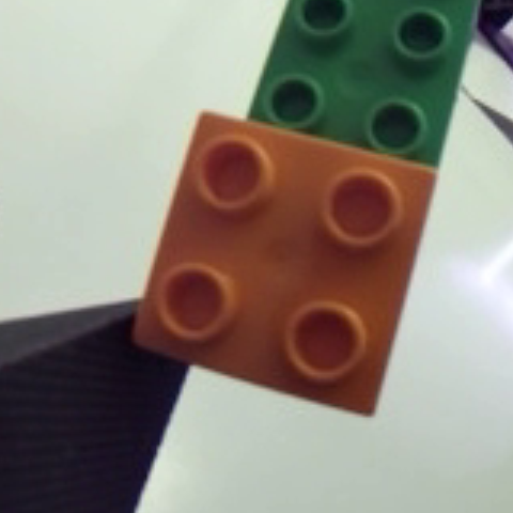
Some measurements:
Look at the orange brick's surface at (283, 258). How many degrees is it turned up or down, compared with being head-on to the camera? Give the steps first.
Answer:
Normal (right, down, forward): (-0.24, -0.04, -0.97)
Result: 2 degrees up
